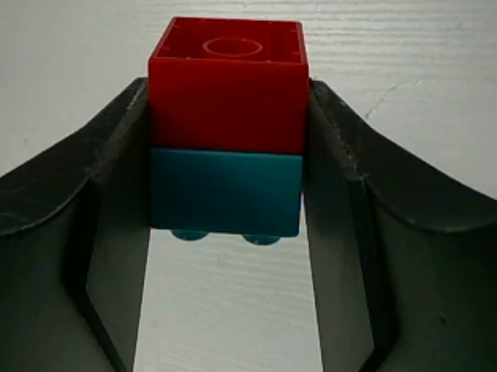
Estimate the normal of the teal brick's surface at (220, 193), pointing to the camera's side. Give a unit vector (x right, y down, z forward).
x=-0.02, y=0.51, z=-0.86
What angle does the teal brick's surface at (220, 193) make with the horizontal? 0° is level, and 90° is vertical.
39°
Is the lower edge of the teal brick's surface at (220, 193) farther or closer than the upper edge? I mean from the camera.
farther
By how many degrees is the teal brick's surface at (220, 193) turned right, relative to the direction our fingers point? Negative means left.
-2
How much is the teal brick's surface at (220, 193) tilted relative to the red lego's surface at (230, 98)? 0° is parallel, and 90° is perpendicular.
5°
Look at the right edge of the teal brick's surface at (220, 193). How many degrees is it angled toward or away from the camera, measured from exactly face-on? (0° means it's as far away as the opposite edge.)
toward by 4°
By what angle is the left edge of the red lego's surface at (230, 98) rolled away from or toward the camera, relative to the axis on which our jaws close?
away by 2°
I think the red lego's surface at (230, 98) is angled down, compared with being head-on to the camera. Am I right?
yes
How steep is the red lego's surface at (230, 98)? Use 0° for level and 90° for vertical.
34°
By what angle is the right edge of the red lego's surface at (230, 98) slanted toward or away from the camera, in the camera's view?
toward by 3°
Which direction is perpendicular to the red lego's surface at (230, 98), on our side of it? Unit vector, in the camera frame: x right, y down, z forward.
x=-0.02, y=0.43, z=-0.90
